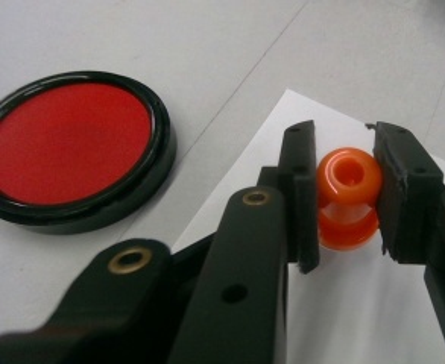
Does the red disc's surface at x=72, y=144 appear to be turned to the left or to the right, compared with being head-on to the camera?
to the left
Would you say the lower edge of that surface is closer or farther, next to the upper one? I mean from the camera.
closer
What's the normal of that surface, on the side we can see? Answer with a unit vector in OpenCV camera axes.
x=-0.15, y=-0.46, z=-0.88
